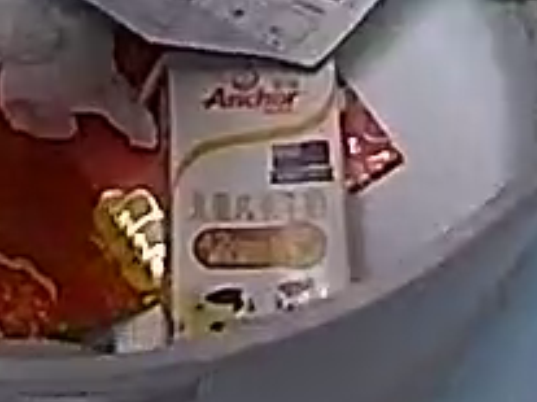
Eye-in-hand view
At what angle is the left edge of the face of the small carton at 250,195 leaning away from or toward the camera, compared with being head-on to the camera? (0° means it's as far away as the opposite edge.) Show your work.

Normal (right, down, forward): x=0.04, y=-0.16, z=-0.99
Result: 2° toward.

